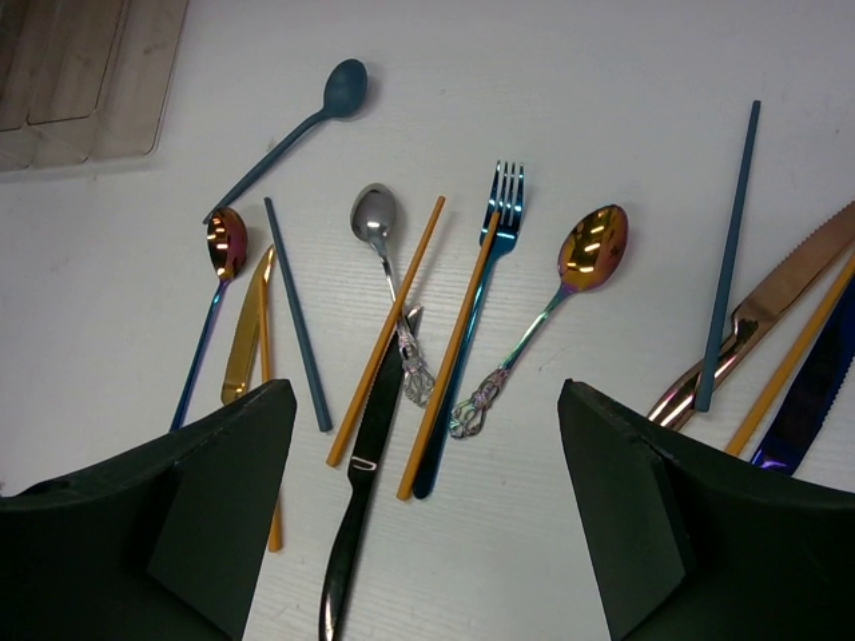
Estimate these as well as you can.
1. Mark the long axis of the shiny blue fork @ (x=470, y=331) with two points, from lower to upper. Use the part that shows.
(x=417, y=497) and (x=524, y=164)
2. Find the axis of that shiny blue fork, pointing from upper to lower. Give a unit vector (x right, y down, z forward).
x=-0.31, y=0.94, z=-0.11
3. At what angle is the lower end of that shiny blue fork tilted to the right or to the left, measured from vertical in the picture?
18° left
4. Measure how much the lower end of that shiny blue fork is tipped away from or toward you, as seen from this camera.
7° toward
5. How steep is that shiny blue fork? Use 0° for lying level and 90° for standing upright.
1°
